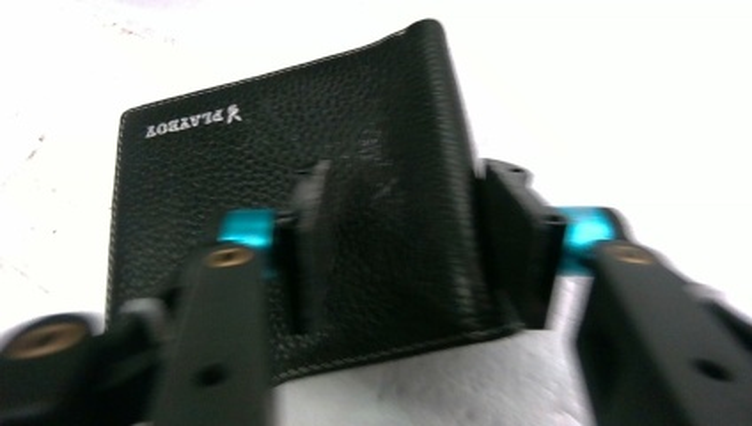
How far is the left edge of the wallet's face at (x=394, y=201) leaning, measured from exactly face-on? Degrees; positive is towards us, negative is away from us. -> -8
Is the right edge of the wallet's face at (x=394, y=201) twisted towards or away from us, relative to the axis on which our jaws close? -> Towards us
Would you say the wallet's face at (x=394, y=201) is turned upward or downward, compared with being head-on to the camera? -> Upward
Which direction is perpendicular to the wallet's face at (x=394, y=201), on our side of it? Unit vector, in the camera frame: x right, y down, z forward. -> x=-0.17, y=-0.32, z=-0.93
